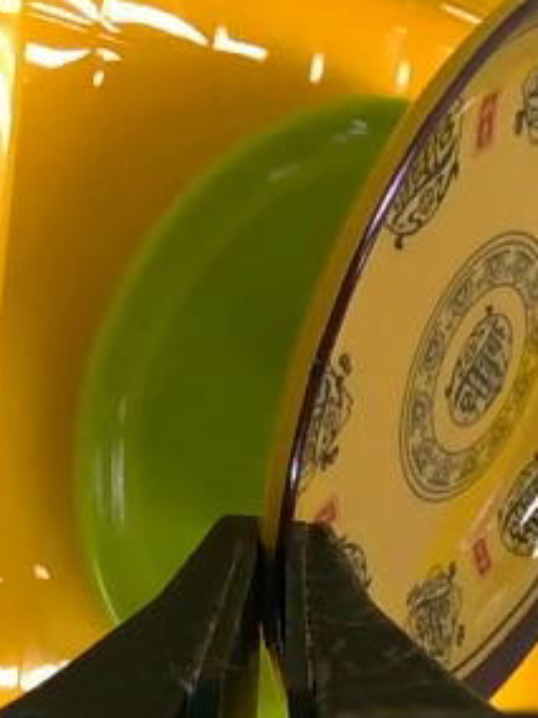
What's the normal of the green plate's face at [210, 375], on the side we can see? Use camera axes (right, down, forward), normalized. (0.39, 0.08, -0.92)
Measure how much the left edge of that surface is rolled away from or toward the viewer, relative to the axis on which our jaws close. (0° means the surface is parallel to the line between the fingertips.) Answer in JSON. {"direction": "toward", "degrees": 26}
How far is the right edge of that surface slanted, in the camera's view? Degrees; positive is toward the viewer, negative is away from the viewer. -20
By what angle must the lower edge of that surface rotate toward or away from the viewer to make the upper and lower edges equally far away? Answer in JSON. {"turn": "toward", "degrees": 6}
